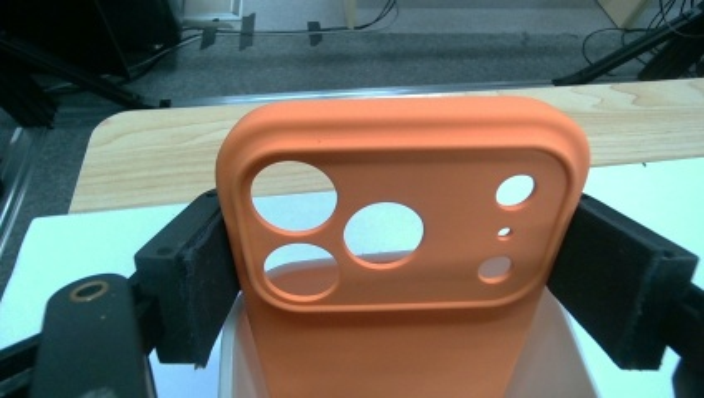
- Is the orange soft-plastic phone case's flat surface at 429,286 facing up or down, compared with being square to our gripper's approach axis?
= down
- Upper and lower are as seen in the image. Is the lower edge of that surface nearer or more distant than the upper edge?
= more distant
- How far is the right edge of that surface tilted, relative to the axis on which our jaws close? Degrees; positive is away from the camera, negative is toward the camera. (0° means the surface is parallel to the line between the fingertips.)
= 0
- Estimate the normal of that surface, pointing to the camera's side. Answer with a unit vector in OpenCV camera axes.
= (0.00, 0.51, -0.86)
